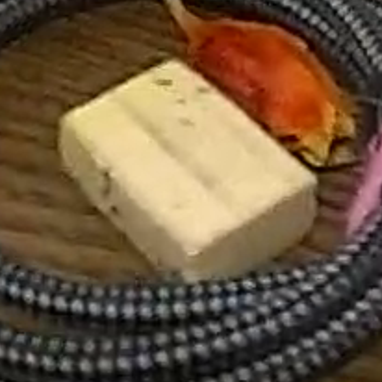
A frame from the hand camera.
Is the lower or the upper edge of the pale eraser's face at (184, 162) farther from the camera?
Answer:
The upper edge.
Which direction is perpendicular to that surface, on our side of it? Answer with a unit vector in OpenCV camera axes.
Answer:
x=-0.02, y=-0.66, z=-0.75
